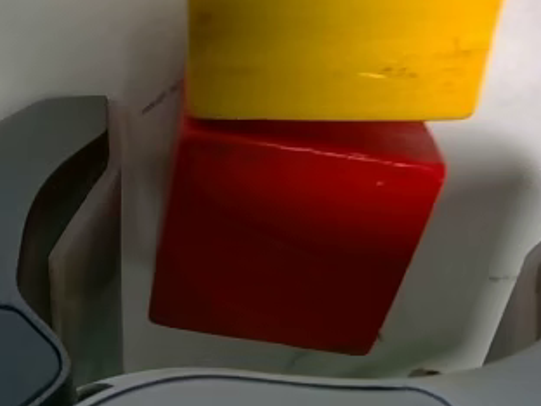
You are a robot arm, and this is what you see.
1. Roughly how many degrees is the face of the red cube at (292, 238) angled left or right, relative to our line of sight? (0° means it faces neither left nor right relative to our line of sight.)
5 degrees right
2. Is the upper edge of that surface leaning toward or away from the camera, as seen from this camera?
Toward
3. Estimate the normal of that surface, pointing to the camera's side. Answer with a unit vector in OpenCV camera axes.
(0.04, 0.51, -0.86)
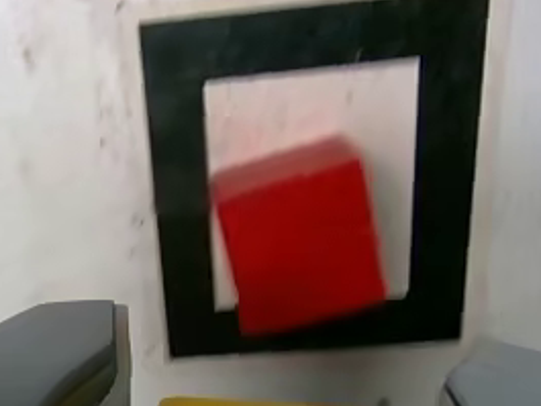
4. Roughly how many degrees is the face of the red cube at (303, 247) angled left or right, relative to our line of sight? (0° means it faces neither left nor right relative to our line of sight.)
9 degrees right
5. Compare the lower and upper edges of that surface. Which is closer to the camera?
Upper
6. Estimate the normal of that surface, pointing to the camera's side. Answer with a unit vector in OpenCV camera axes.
(0.11, 0.22, -0.97)
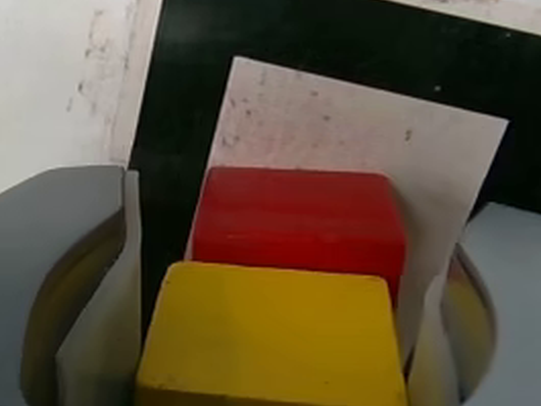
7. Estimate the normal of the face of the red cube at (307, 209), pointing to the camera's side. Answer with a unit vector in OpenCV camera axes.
(0.07, -0.93, -0.36)
